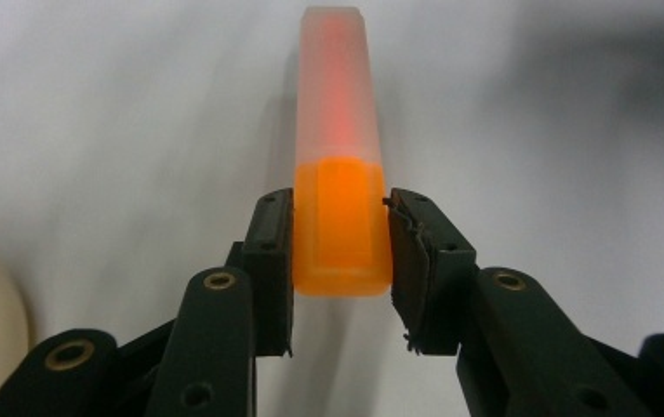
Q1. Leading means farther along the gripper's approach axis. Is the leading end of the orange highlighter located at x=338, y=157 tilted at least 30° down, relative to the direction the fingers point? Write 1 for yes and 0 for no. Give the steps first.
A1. Ends: upper x=328, y=6; lower x=348, y=296
Axis, lower to upper (right, down, forward): (-0.04, -0.87, 0.50)
Fingers: (-0.07, -0.30, 0.95)
Result: 0

